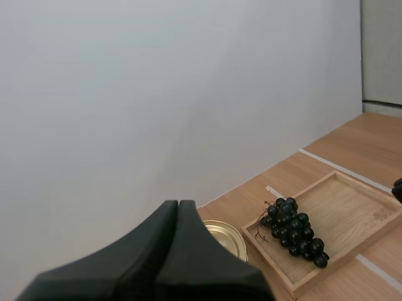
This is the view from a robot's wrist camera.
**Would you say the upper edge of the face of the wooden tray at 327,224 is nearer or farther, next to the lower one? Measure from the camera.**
farther

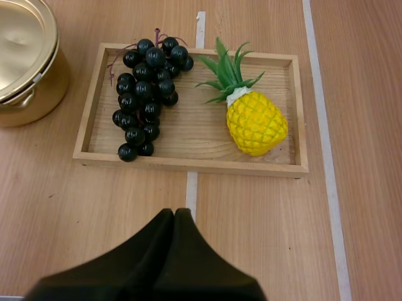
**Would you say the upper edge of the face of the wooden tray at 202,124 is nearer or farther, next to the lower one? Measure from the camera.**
farther

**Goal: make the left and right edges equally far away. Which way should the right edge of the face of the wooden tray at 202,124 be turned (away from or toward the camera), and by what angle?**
turn it 1° toward the camera

